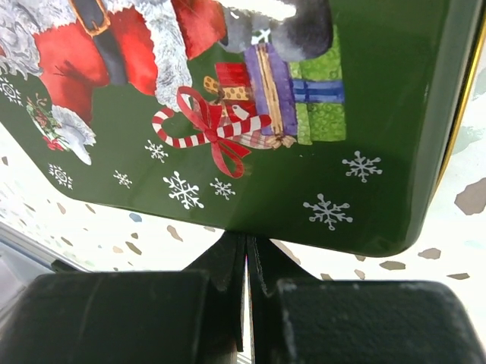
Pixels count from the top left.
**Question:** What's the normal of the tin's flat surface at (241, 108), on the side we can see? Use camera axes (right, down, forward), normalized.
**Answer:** [-0.38, 0.63, -0.68]

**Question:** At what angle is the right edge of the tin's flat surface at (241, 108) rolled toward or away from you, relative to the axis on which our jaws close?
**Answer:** Toward by 21°

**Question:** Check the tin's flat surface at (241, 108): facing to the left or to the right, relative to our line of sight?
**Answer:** Left

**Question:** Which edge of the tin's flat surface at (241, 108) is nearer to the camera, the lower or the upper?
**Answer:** Upper

